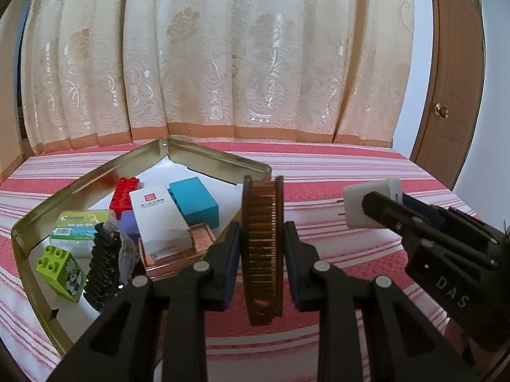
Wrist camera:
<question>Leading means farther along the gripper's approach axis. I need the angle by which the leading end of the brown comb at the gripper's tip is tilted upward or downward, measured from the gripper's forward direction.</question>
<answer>up by 59°</answer>
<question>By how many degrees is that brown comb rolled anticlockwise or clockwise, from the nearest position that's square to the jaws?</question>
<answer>anticlockwise by 2°</answer>
